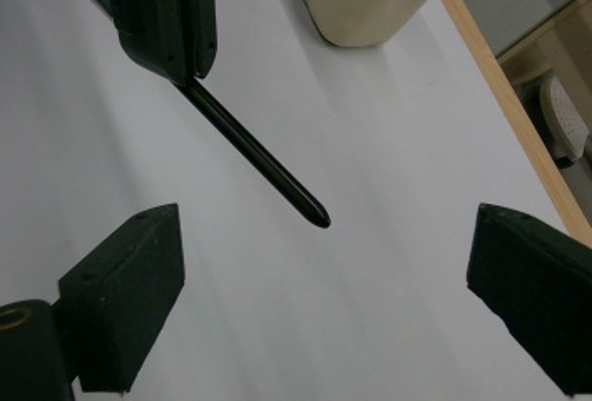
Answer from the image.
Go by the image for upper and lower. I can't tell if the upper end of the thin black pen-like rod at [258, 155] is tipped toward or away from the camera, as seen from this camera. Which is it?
away
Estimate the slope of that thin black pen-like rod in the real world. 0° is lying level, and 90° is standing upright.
7 degrees
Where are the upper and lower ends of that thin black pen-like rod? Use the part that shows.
[183, 79] and [328, 226]
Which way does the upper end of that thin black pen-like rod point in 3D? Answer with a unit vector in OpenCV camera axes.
(-0.70, -0.71, 0.07)
